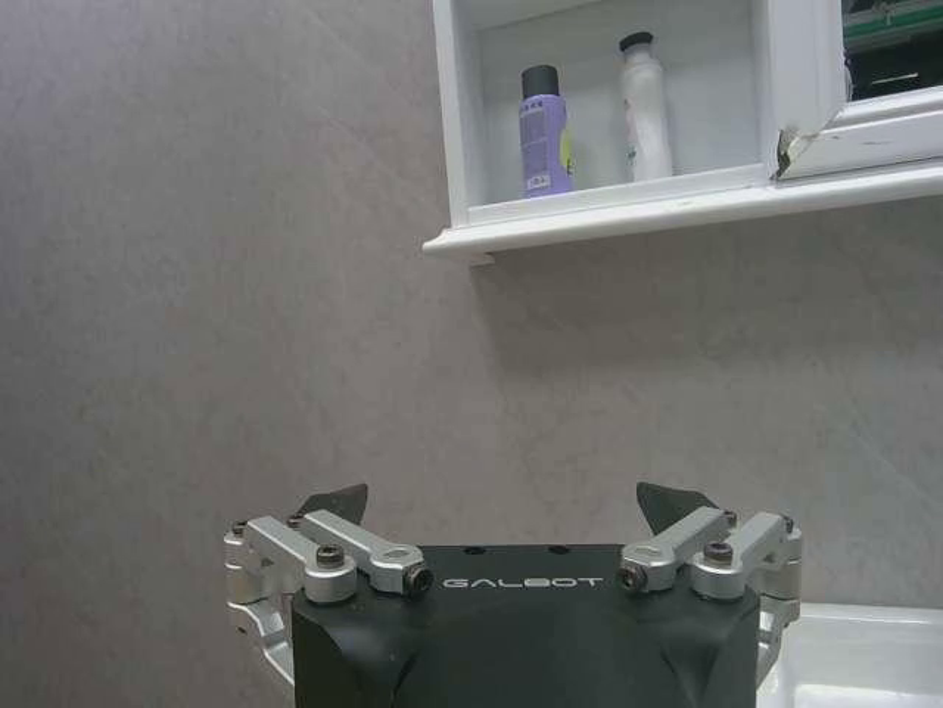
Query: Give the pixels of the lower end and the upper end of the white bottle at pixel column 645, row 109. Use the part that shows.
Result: column 652, row 179 and column 636, row 33
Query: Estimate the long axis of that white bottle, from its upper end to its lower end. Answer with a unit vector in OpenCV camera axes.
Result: x=0.11, y=0.99, z=0.00
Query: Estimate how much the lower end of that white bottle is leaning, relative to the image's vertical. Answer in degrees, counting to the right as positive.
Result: 6
